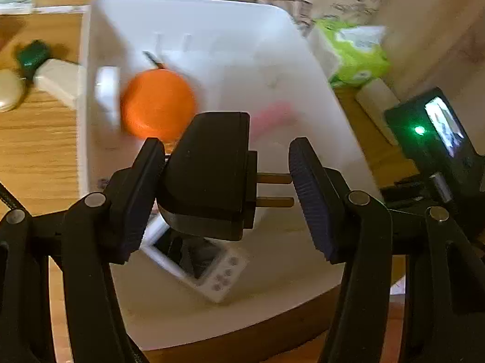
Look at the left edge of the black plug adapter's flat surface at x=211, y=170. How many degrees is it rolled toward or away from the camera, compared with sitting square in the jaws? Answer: 1° away
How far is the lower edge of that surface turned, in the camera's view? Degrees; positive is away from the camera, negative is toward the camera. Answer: -30
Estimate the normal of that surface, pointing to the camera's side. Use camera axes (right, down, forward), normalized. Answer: x=0.05, y=-0.46, z=-0.89
